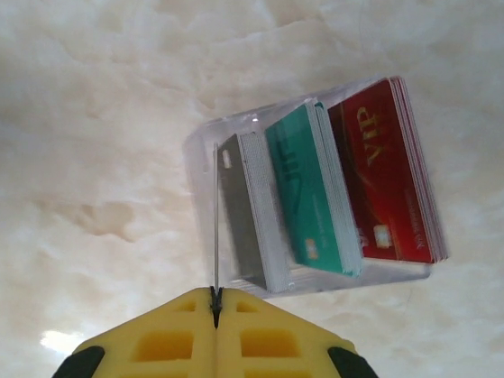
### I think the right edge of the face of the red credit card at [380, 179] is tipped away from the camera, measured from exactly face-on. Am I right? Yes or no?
no

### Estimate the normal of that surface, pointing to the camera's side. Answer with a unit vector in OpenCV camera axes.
x=-0.91, y=0.16, z=-0.39

